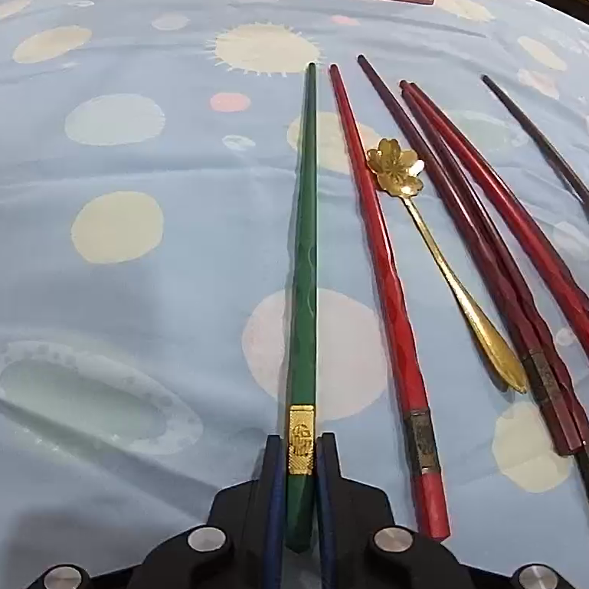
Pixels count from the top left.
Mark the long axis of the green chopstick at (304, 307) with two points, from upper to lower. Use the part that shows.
(309, 63) and (298, 552)
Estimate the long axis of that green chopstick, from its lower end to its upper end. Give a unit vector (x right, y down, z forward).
x=0.03, y=-0.81, z=0.58
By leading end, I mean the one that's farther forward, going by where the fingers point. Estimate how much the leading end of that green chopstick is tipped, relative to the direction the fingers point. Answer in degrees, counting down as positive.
-43
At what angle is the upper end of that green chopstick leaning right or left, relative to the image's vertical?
1 deg right.
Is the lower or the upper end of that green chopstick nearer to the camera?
Lower.
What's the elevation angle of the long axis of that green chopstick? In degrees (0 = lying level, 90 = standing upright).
2 deg.
